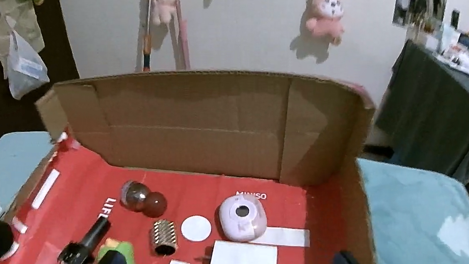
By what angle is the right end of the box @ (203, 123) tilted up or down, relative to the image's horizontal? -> 5 degrees down
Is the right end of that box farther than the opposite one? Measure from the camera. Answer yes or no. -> No
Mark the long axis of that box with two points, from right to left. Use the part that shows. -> (370, 147) and (36, 117)
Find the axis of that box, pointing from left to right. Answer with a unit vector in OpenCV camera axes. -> [0.99, 0.11, -0.12]
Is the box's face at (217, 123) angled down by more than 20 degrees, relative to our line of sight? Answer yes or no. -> Yes
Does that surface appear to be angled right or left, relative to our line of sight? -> Left
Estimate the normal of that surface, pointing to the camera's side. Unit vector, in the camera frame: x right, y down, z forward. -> [-0.17, 0.58, -0.80]
